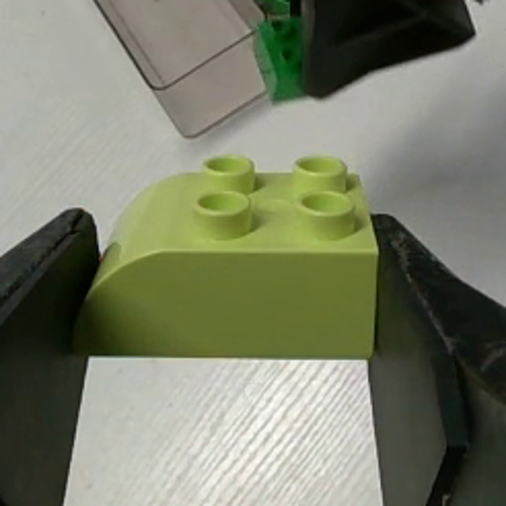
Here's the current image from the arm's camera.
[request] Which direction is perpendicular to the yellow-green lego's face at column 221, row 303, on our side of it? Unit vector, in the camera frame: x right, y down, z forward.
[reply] x=-0.05, y=0.51, z=-0.86
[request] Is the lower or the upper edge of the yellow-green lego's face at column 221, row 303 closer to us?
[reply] Upper.
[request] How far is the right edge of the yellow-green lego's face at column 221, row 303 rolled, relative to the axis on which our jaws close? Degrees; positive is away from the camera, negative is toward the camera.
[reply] -2
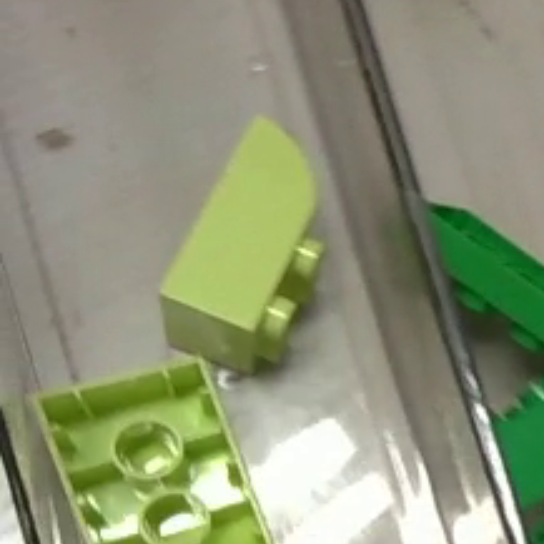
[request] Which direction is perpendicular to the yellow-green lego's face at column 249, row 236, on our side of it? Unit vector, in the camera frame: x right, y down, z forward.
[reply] x=0.02, y=-0.38, z=-0.93
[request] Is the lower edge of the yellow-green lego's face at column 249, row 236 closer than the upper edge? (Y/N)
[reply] Y
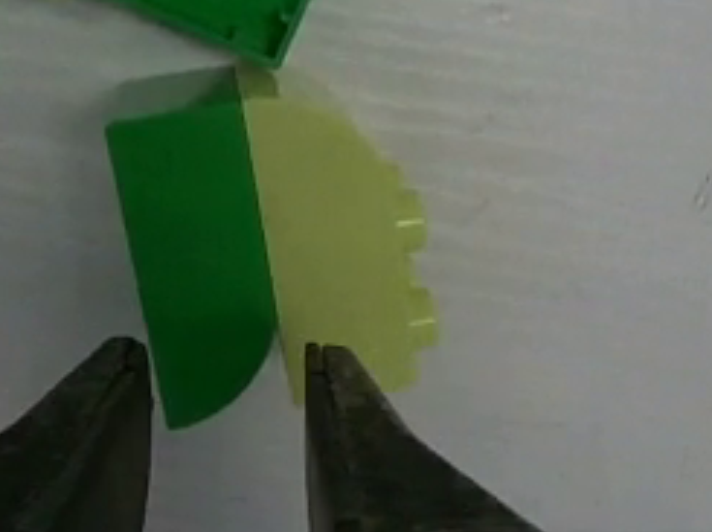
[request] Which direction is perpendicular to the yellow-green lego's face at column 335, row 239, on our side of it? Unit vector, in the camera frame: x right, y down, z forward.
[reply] x=0.19, y=0.30, z=-0.93
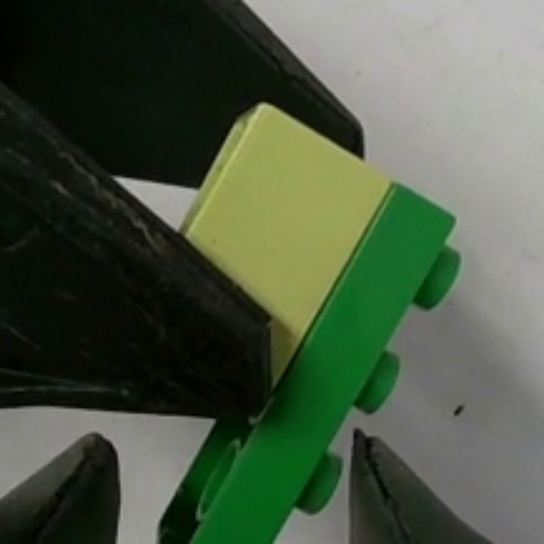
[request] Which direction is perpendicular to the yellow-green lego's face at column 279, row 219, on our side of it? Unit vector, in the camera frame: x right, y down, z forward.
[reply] x=0.13, y=0.07, z=-0.99
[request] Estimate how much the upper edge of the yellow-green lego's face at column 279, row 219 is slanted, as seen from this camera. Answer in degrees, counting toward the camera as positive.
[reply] 1
